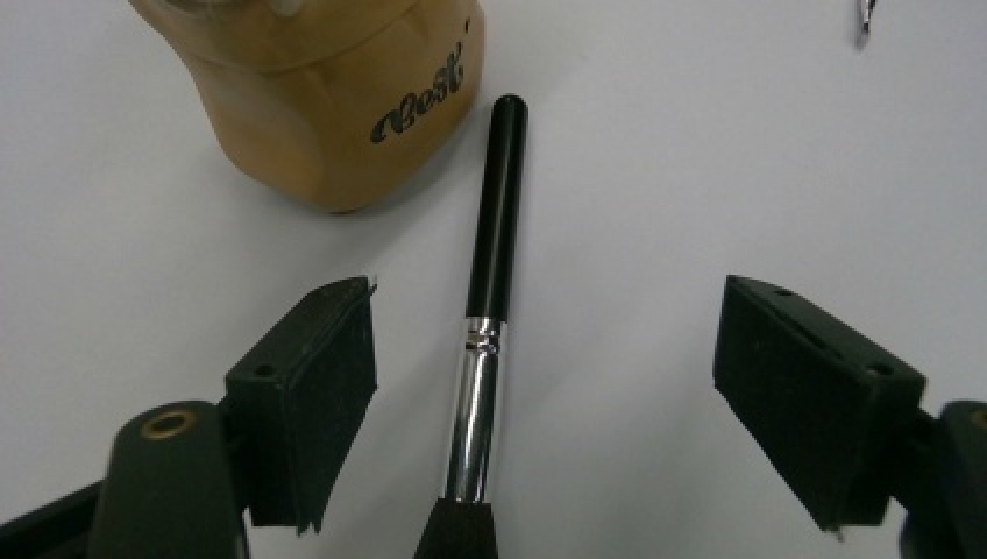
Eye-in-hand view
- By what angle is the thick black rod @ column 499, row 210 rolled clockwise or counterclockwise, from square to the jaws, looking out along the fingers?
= clockwise by 8 degrees
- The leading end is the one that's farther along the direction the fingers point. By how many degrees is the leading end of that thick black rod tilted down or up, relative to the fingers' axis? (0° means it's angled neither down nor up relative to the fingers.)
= up by 54 degrees
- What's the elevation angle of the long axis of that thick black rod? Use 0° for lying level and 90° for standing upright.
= 1 degree
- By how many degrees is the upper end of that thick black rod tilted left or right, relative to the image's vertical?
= right by 7 degrees
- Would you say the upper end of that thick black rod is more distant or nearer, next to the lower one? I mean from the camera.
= more distant
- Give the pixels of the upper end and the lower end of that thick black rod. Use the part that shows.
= column 512, row 96 and column 486, row 318
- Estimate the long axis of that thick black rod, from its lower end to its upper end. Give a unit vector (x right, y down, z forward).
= (0.11, -0.94, 0.32)
